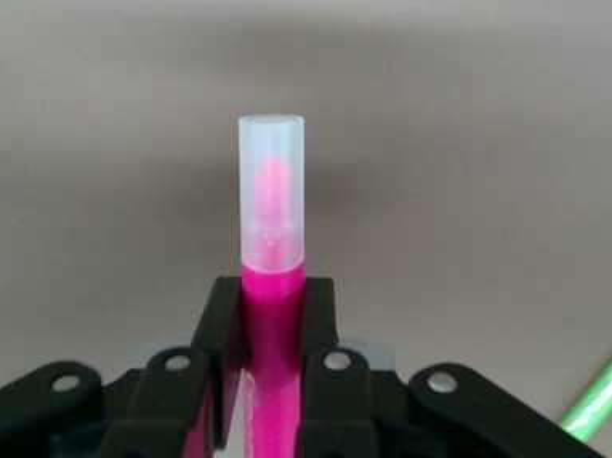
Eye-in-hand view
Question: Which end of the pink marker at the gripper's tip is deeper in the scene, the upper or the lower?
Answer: the lower end

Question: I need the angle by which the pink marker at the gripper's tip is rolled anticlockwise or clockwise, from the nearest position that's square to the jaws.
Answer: 2° clockwise

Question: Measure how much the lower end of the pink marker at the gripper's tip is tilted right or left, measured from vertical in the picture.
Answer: 0°

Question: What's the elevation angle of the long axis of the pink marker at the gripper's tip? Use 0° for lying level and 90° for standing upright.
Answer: 11°

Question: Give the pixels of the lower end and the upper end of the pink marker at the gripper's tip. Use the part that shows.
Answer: <272, 457> and <274, 116>

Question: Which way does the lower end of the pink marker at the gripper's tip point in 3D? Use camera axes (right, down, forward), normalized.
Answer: [-0.01, 0.96, 0.26]

